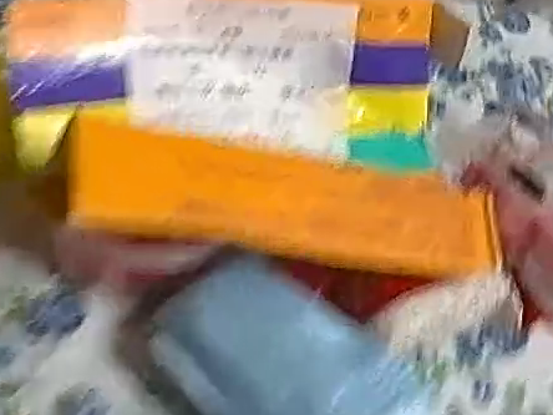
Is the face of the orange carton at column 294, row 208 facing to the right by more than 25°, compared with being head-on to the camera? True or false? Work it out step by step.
Normal (right, down, forward): x=0.58, y=-0.25, z=-0.78
Result: True
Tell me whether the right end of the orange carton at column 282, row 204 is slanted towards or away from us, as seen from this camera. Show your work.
Ends: right column 503, row 249; left column 60, row 165
Axis, left to right (right, down, forward): x=0.82, y=0.15, z=0.55
Result: Away
